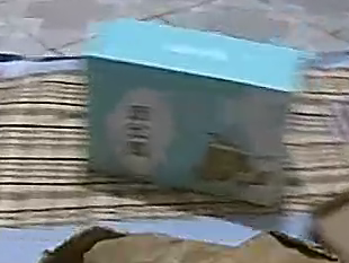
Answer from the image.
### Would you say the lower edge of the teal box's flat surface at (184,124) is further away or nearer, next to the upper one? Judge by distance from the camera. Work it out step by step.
Normal (right, down, forward): x=-0.26, y=0.49, z=-0.84
Result: Further away.

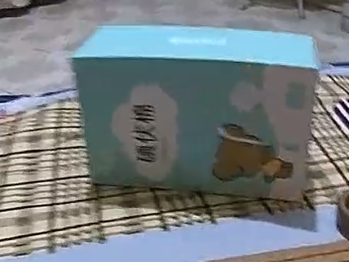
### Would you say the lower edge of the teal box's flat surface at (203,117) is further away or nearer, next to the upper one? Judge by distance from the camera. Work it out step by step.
Normal (right, down, forward): x=-0.19, y=0.44, z=-0.88
Result: Further away.

